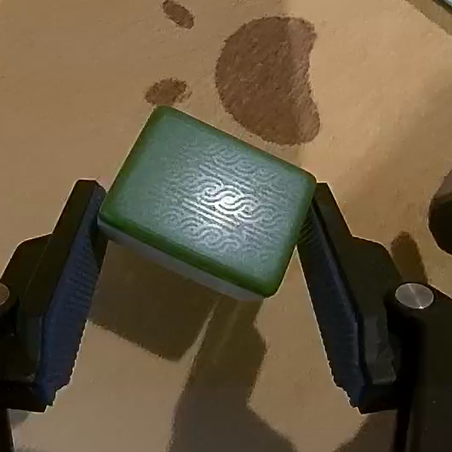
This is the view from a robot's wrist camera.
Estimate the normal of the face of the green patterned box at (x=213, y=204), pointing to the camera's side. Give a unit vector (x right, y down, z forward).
x=0.20, y=-0.20, z=-0.96
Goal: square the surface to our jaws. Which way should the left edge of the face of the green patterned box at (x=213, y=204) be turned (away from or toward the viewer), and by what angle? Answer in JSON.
{"turn": "away", "degrees": 8}
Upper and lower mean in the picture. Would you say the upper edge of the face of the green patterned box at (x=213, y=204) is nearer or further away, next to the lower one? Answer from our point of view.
Further away.
